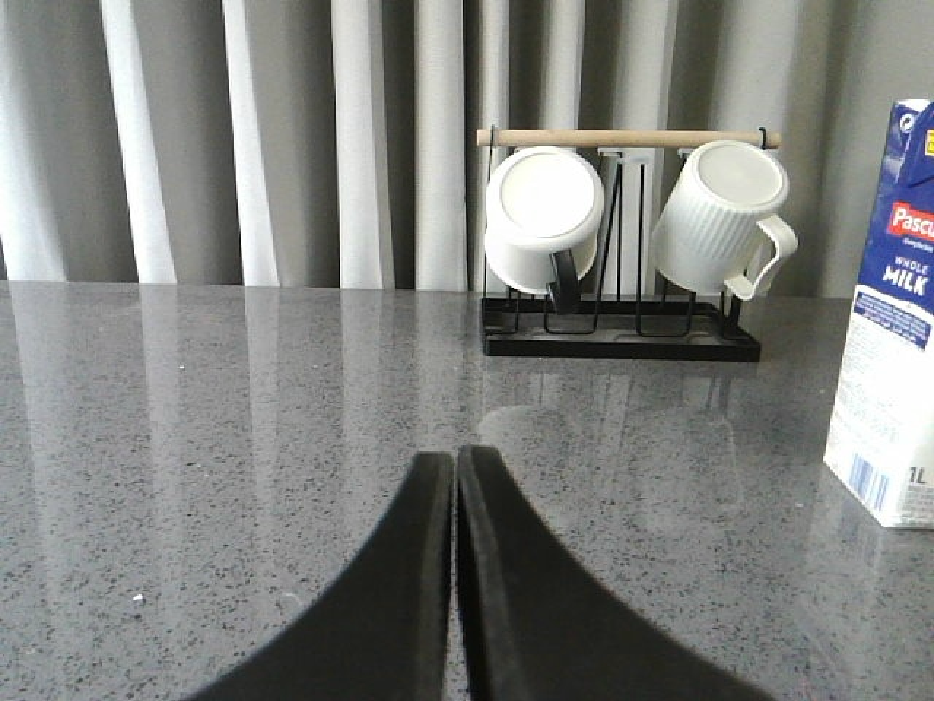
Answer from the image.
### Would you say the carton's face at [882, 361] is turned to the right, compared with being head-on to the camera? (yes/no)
no

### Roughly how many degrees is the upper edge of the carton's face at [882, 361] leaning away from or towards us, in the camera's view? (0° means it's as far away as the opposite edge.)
6 degrees away

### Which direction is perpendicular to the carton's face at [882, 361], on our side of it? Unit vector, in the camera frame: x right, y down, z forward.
x=-1.00, y=-0.07, z=-0.06

